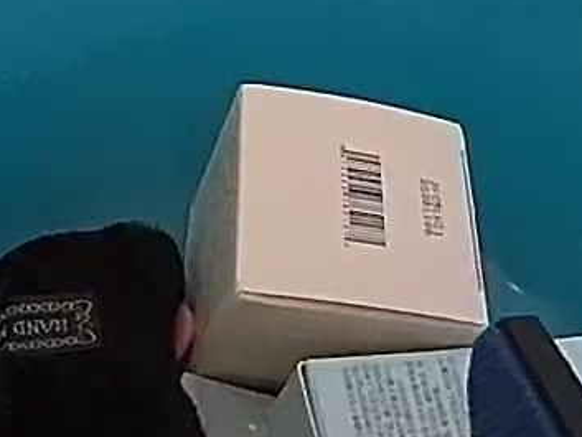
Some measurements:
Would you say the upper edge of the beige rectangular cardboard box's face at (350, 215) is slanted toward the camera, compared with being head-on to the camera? no
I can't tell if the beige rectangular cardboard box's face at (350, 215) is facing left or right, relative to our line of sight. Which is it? right
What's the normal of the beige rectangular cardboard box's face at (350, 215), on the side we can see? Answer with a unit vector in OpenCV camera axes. (0.29, -0.51, -0.81)
